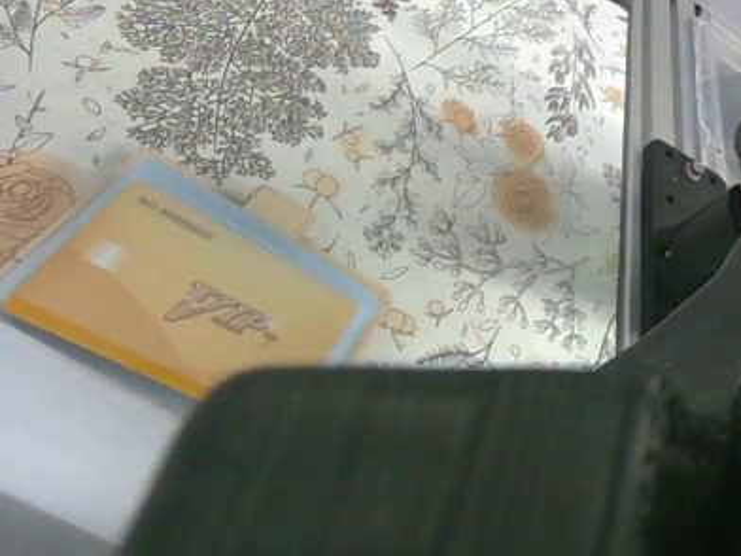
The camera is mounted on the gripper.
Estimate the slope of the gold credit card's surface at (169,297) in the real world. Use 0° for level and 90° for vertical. 7 deg.
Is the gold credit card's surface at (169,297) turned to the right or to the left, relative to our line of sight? Right.
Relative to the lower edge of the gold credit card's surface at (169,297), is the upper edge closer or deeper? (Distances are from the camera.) Deeper.
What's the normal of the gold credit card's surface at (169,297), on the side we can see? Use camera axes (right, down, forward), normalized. (0.40, -0.36, -0.84)
